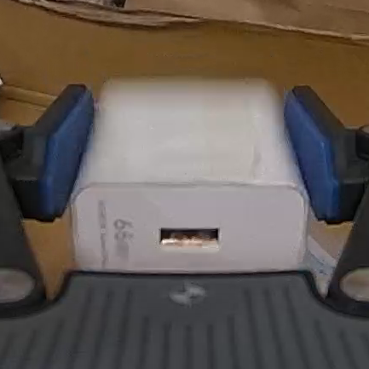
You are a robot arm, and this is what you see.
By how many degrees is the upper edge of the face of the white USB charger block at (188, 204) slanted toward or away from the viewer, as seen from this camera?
30° toward.

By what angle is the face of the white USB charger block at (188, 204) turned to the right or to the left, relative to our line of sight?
1° left.

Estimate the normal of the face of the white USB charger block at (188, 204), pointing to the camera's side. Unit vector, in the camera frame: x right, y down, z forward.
x=-0.02, y=0.47, z=-0.88

